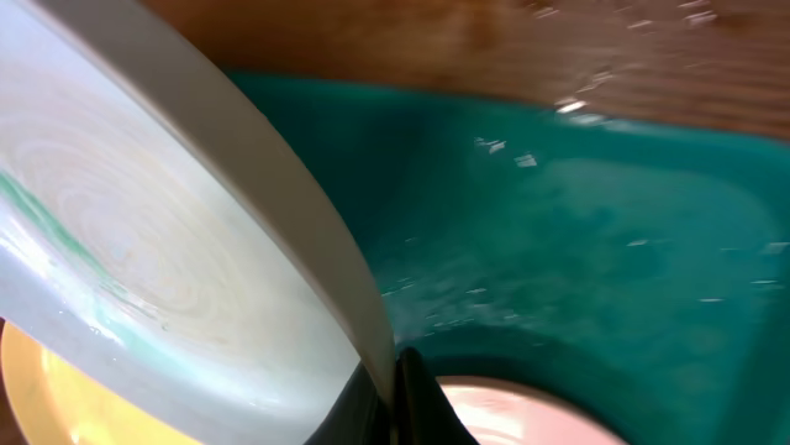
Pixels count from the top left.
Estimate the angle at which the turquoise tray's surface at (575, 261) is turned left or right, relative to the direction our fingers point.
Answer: left by 16°
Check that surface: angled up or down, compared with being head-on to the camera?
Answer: down
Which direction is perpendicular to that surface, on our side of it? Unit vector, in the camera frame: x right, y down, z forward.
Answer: (-0.27, 0.23, -0.93)
